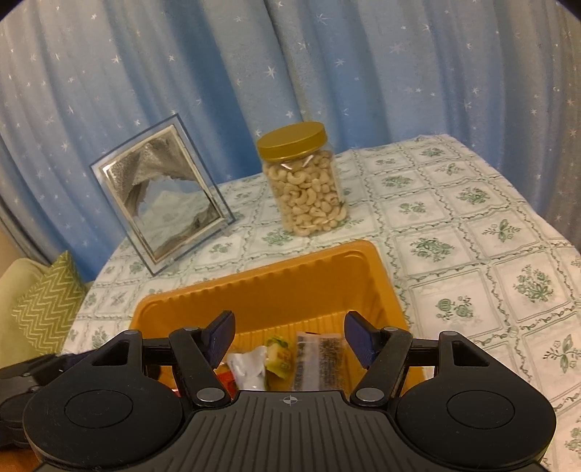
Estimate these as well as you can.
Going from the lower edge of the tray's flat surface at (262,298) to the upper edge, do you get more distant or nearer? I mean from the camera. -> Nearer.
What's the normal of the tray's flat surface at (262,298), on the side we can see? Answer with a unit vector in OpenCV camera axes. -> x=-0.04, y=0.38, z=-0.92
